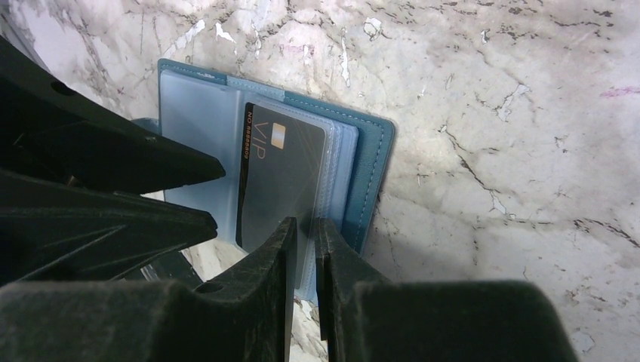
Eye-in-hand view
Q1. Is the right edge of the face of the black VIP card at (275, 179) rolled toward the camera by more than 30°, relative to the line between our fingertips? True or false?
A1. True.

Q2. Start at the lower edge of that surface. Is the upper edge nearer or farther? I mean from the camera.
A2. Nearer.

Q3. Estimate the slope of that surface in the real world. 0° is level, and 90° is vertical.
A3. 1°.

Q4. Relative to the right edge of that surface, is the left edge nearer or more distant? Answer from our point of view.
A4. More distant.

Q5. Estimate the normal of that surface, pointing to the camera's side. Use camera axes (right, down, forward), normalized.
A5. [-0.64, 0.18, -0.75]

